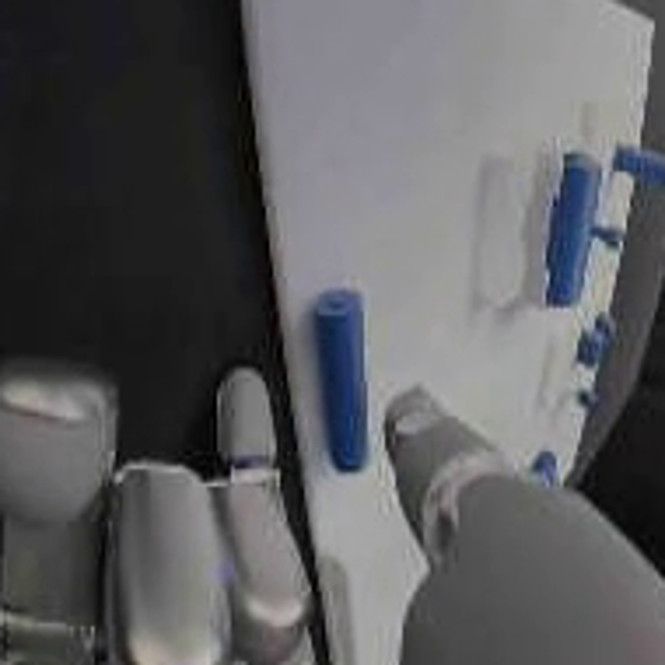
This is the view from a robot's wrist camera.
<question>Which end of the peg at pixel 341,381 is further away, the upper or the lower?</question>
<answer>The lower end</answer>
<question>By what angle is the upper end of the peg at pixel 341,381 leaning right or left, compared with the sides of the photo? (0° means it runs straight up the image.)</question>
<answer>Left by 4 degrees</answer>
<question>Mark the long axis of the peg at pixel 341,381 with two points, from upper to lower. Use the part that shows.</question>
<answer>335,290 and 347,471</answer>
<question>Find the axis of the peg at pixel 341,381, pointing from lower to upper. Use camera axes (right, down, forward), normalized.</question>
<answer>[-0.08, -0.87, -0.48]</answer>
